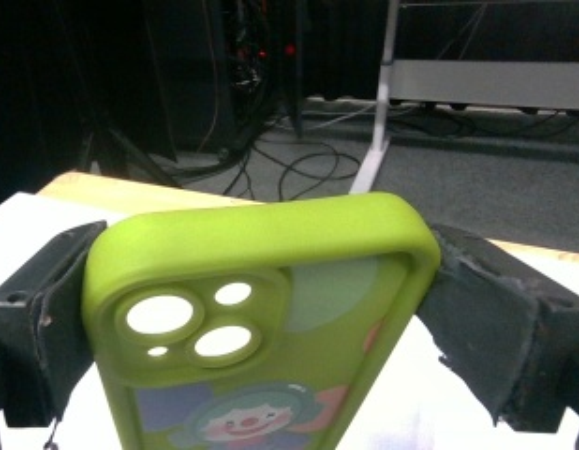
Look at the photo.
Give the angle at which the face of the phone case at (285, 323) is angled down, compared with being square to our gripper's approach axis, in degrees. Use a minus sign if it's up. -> 21
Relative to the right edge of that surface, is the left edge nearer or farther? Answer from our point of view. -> nearer
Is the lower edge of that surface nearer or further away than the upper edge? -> further away
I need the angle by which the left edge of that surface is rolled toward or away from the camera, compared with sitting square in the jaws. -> 10 deg toward the camera
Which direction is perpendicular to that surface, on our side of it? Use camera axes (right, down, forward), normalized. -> x=0.30, y=0.62, z=-0.73
